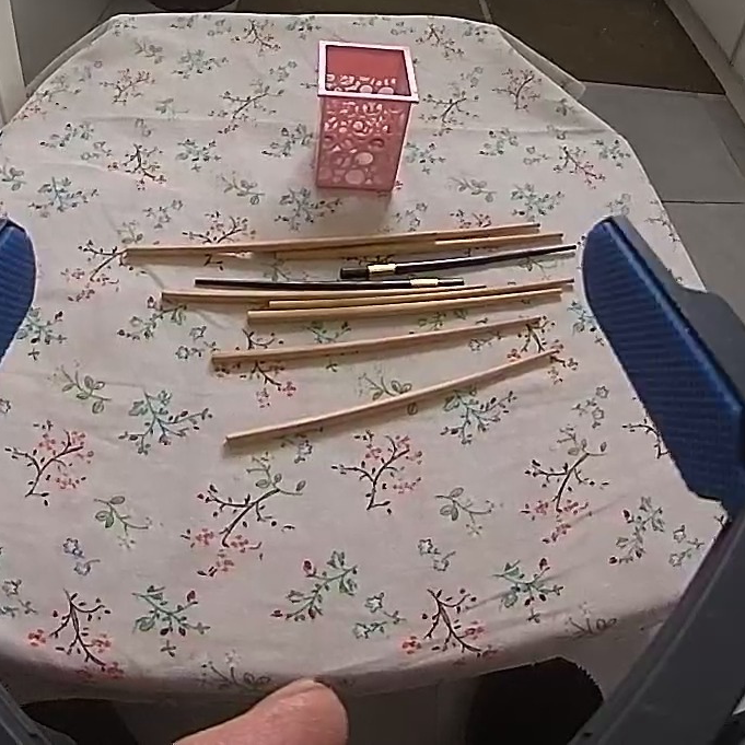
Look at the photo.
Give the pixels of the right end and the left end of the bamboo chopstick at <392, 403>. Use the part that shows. <557, 350> and <224, 440>
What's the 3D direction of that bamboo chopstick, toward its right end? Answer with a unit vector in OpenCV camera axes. x=0.93, y=-0.23, z=0.28
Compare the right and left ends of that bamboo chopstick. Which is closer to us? left
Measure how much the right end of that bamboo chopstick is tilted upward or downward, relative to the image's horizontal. 15° up
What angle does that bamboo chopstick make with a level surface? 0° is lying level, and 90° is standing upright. 1°
